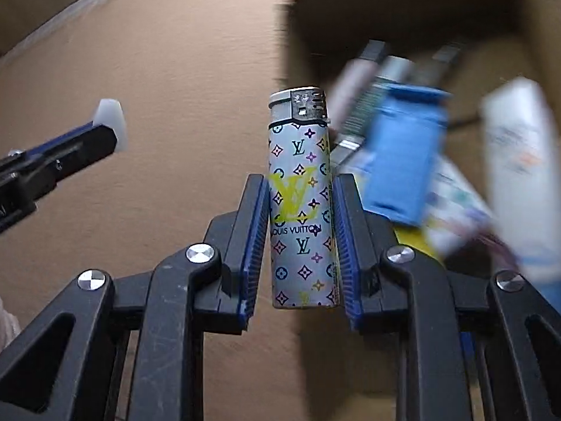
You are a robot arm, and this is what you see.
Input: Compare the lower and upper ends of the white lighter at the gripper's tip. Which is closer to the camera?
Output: the lower end
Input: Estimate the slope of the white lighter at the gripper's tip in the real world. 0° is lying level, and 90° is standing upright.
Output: 4°
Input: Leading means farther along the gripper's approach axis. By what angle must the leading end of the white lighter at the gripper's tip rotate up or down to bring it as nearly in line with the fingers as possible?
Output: turn it 50° down
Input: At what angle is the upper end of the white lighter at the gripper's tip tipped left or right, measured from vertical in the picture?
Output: 2° left
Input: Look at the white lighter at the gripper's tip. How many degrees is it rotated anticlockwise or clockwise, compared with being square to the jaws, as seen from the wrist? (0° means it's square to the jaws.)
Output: 3° anticlockwise
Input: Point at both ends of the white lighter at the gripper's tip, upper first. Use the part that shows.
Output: 298,87 and 306,309
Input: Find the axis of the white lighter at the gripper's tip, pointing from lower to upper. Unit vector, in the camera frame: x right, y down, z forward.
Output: (-0.02, -0.99, 0.12)
